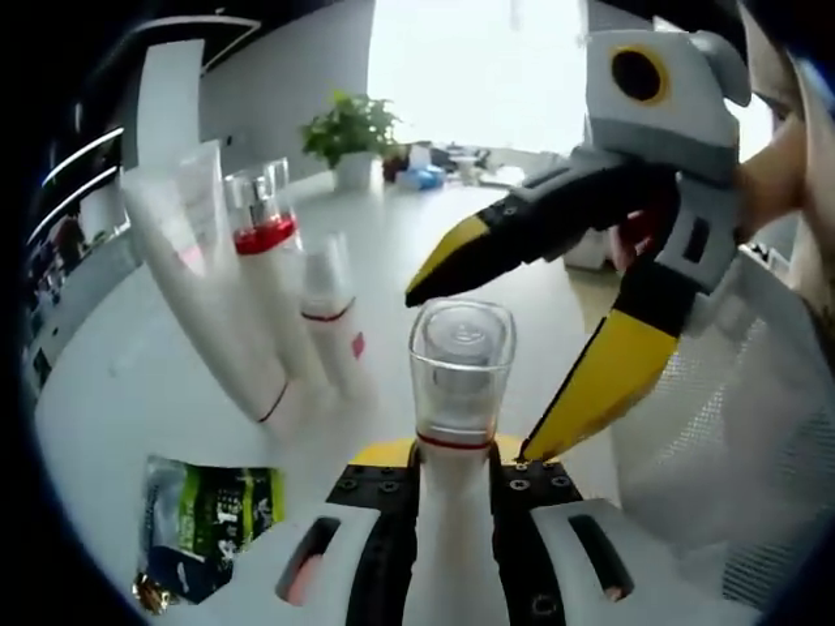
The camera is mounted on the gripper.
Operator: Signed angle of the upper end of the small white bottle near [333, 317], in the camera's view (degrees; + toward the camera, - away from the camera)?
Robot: 30
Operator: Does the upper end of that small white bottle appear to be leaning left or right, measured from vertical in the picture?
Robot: Left
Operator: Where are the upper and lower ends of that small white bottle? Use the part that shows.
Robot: [319, 236] and [353, 397]
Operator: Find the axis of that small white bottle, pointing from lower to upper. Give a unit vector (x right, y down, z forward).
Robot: [-0.05, -0.88, -0.48]
